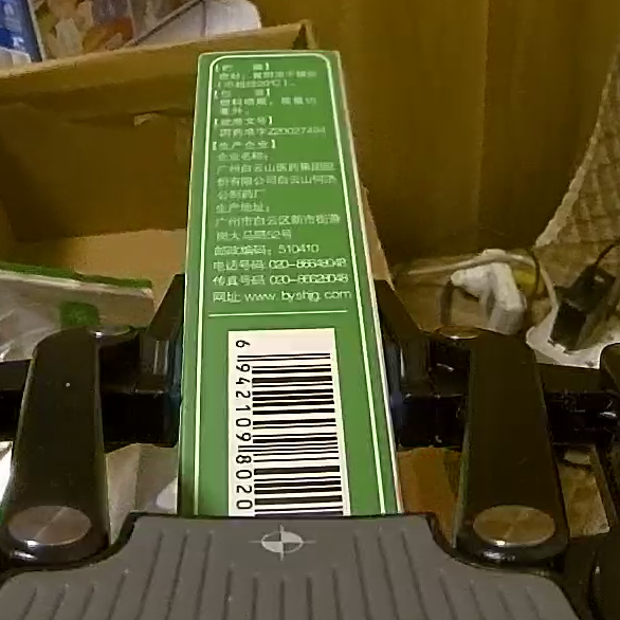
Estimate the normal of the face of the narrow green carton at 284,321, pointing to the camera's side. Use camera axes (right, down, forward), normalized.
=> x=0.02, y=-0.60, z=-0.80
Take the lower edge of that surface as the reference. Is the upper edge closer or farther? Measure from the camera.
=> Farther
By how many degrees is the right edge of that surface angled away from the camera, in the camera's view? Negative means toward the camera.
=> 0
